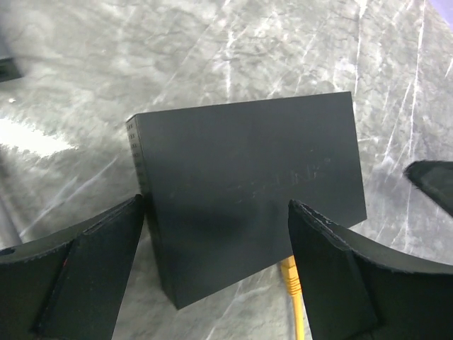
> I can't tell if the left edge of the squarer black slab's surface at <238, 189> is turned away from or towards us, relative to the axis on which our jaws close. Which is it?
towards
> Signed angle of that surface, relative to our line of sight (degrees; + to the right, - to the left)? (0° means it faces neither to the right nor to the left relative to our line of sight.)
32
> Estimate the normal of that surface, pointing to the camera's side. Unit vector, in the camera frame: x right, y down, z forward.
(0.49, 0.00, -0.87)
